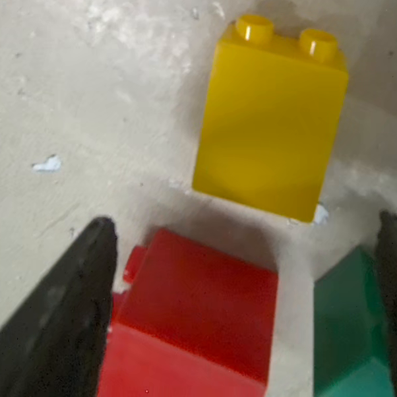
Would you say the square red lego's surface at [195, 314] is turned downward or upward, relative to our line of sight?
Upward.

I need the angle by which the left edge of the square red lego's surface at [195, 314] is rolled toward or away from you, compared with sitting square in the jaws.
17° toward me.

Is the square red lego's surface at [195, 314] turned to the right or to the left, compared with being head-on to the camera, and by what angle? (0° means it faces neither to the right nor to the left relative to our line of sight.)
17° to the right.

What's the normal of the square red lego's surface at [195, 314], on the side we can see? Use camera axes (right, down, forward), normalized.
x=0.24, y=-0.74, z=-0.63

